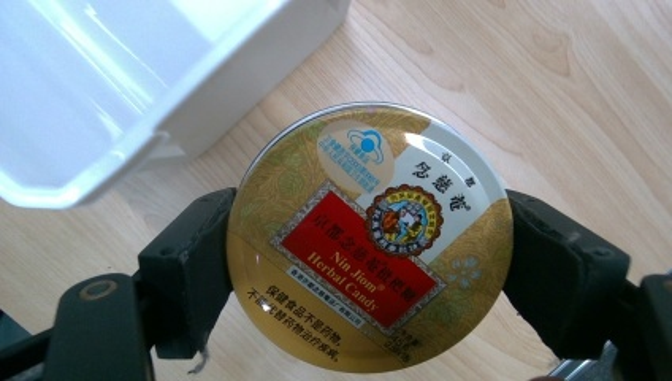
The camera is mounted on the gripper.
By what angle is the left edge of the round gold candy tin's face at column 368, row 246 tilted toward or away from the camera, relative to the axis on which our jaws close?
toward the camera by 1°
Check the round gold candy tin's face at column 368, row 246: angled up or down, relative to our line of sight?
down
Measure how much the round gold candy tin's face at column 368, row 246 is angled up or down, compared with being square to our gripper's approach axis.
up by 6°
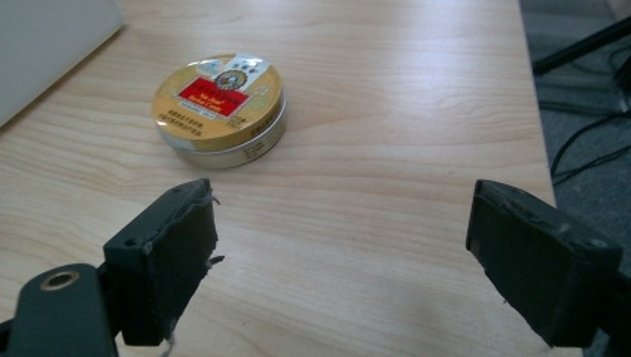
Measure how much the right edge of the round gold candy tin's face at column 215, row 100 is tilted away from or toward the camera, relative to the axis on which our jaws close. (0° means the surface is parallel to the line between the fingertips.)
toward the camera by 4°
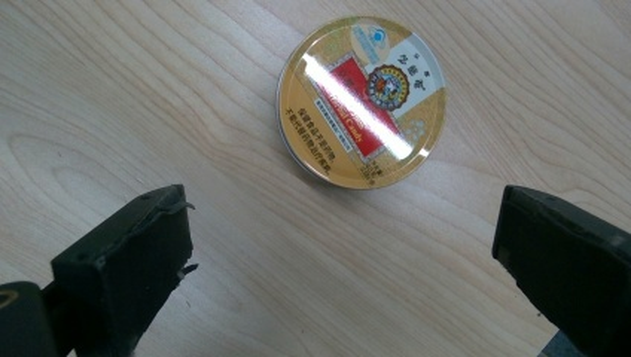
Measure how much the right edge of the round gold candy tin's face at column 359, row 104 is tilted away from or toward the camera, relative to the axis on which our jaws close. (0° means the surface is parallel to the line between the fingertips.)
away from the camera by 7°
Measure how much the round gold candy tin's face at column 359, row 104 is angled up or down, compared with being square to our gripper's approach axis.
up by 12°
